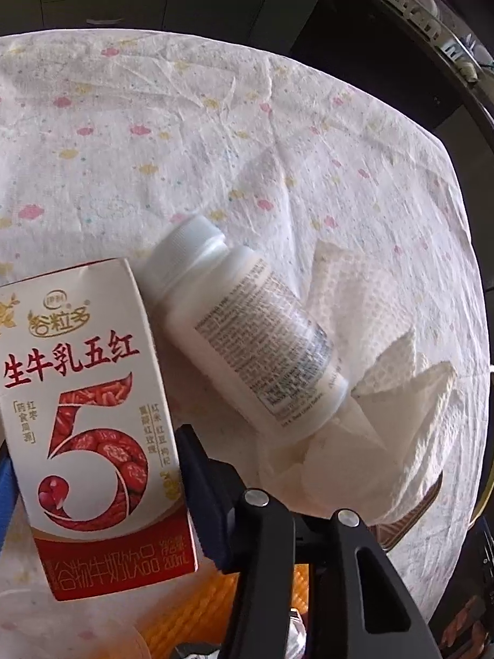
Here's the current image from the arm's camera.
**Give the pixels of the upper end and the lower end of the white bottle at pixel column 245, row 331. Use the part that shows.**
column 161, row 240 and column 319, row 428

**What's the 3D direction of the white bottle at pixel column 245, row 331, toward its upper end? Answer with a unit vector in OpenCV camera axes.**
x=-0.65, y=-0.75, z=-0.11

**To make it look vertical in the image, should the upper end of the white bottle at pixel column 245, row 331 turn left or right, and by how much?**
turn it right by 40 degrees

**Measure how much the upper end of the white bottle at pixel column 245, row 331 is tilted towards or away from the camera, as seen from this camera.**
towards the camera by 7 degrees

